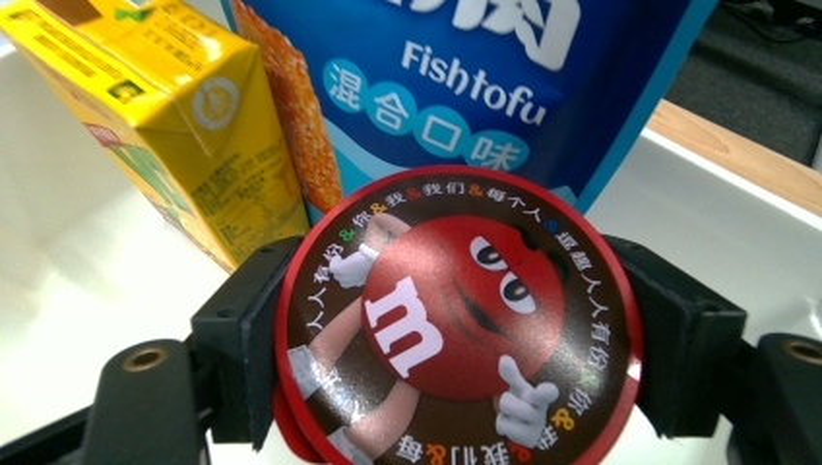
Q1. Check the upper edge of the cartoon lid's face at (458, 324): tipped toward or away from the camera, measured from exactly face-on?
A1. away from the camera

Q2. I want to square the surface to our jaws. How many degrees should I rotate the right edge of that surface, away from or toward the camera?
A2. turn it 2 degrees away from the camera

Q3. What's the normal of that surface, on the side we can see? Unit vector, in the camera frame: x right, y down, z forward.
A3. x=-0.03, y=-0.42, z=-0.91

